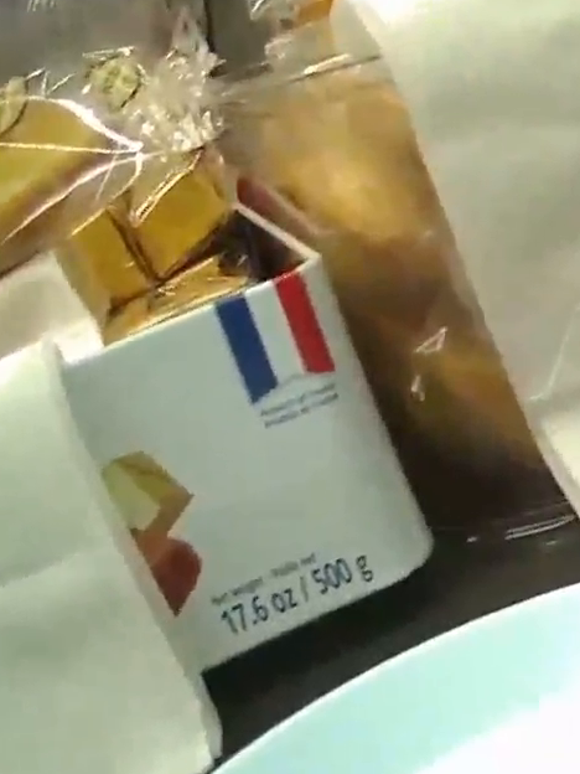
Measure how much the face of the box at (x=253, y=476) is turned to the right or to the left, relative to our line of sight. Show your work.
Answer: Normal (right, down, forward): [0.16, 0.18, -0.97]
Result: right by 9 deg
